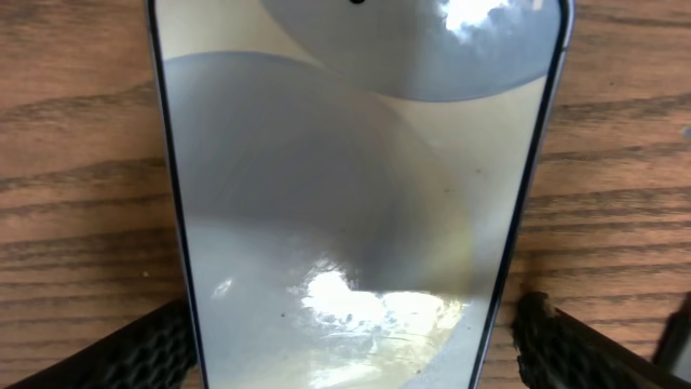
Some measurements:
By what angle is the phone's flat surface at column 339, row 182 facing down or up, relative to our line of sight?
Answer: 20° down
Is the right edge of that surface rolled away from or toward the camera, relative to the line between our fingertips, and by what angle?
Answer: 1° away from the camera
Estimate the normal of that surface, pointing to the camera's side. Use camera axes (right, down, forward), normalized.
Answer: (0.01, 0.38, -0.93)
